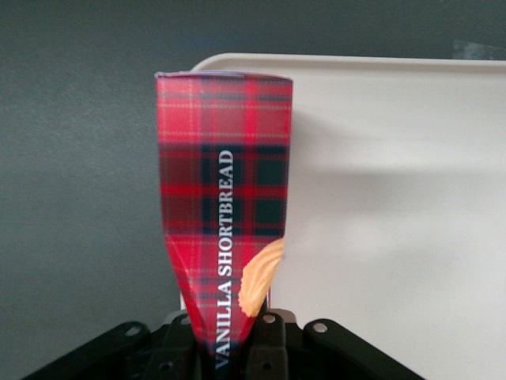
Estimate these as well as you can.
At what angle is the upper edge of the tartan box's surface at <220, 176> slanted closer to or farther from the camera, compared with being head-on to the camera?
closer by 6°
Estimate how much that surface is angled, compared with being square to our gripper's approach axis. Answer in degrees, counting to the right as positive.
1
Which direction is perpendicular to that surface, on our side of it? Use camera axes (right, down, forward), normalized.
(0.01, 0.15, -0.99)
